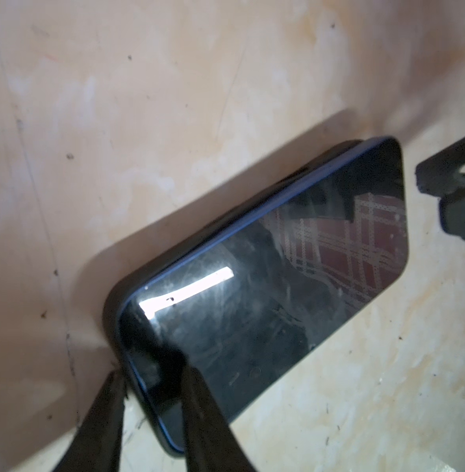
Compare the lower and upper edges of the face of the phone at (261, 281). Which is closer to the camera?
Upper
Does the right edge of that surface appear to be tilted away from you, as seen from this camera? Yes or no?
Yes
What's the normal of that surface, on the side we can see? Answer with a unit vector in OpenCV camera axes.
(0.60, 0.15, -0.78)
